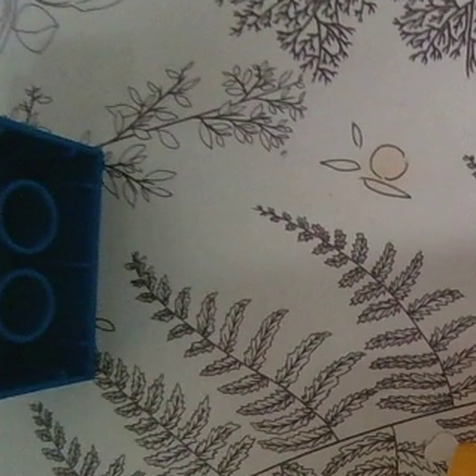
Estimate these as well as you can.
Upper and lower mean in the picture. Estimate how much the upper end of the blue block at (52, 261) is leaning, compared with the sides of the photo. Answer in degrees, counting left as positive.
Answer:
-1
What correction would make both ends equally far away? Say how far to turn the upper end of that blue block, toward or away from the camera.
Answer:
Turn it 7° away from the camera
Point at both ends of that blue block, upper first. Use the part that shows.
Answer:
(53, 125) and (51, 394)
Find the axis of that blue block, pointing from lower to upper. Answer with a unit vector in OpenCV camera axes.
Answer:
[0.07, -1.00, -0.07]
